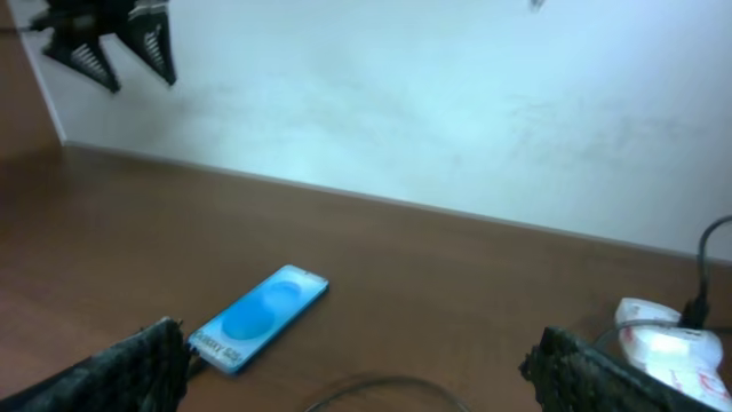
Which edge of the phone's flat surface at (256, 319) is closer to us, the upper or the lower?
Lower
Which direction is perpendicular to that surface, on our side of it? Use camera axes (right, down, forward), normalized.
x=0.03, y=-0.89, z=-0.46
